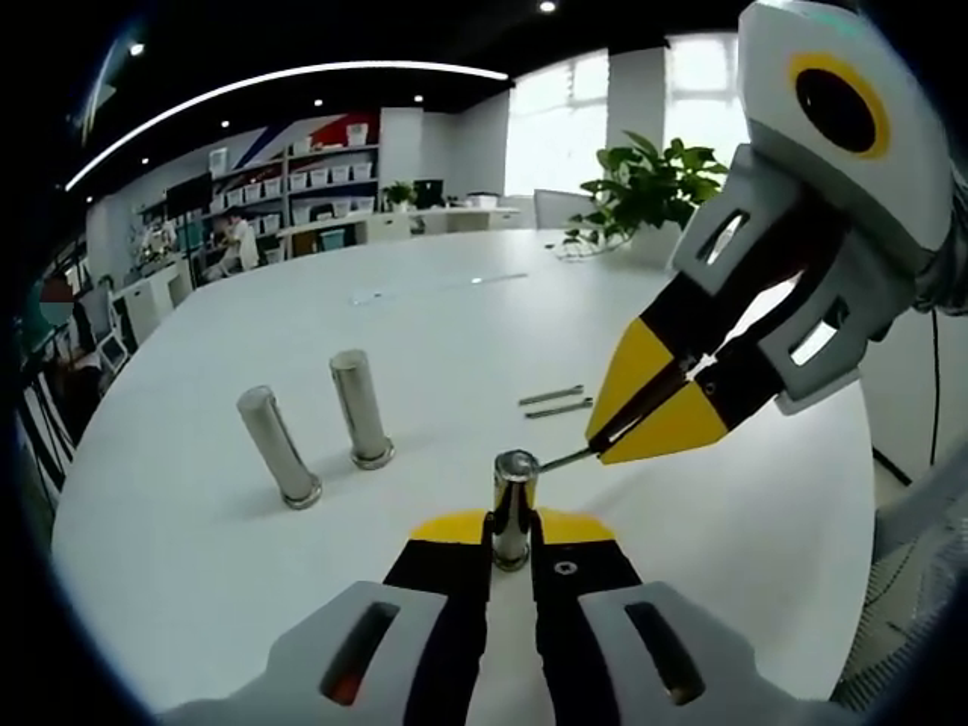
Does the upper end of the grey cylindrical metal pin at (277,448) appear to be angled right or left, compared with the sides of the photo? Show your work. Ends: upper (250,389); lower (309,505)
Result: Left
